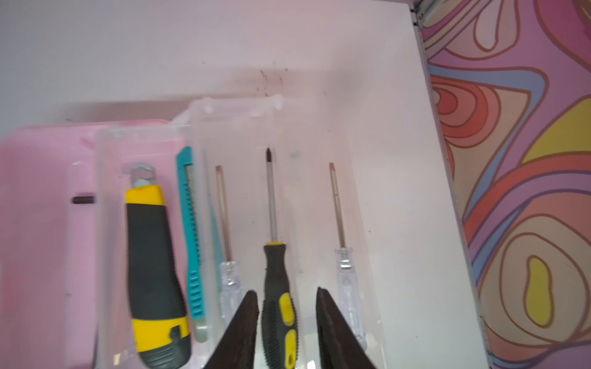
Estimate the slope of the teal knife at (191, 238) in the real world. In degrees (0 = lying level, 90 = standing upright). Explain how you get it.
Ends: lower (200, 343); upper (183, 146)
Axis, upper to lower (right, down, forward): (0.18, 0.97, -0.16)
Up: (0.24, -0.17, -0.96)
Result: 1°
